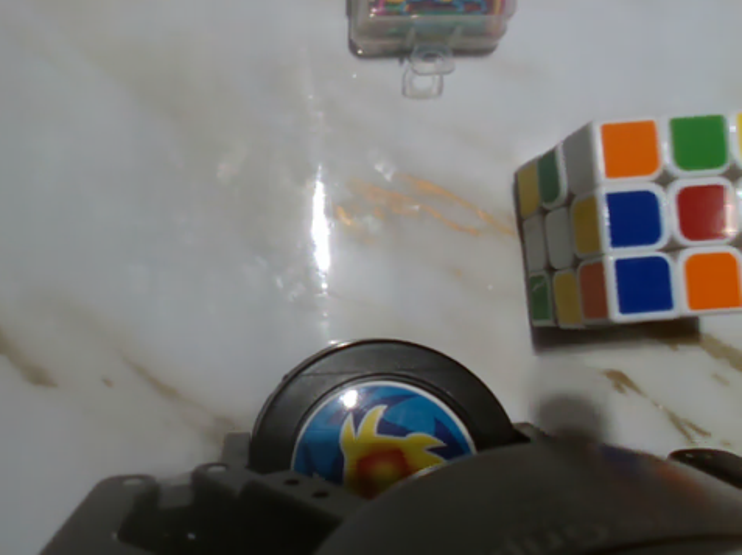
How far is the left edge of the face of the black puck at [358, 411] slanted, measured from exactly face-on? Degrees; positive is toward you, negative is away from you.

3

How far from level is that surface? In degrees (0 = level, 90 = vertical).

11°

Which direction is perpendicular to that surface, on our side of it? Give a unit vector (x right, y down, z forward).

x=0.07, y=-0.26, z=-0.96

